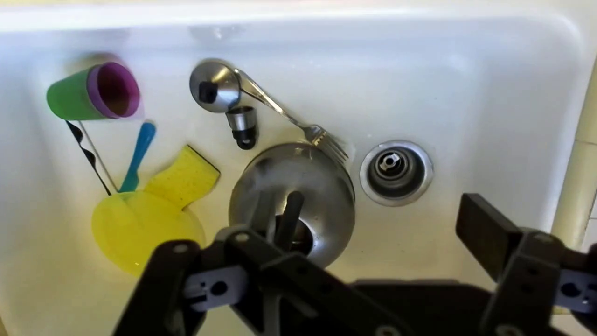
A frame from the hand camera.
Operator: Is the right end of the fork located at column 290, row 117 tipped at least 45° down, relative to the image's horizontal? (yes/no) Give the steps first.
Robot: Ends: right column 348, row 159; left column 230, row 73
Result: no
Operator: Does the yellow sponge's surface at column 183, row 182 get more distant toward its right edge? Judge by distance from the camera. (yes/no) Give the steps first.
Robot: Normal (right, down, forward): (-0.10, 0.34, -0.94)
Result: no
